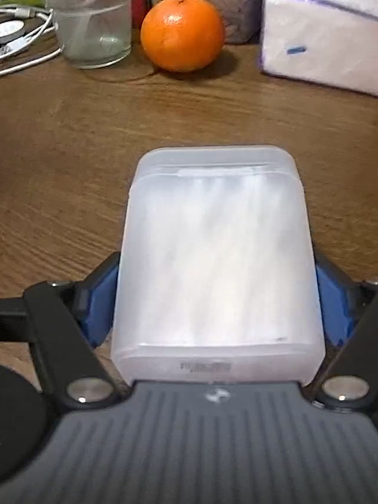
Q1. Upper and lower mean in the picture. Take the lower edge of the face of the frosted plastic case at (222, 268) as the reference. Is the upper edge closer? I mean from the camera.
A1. no

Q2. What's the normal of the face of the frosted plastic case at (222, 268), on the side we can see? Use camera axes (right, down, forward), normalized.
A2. (-0.03, -0.58, -0.82)

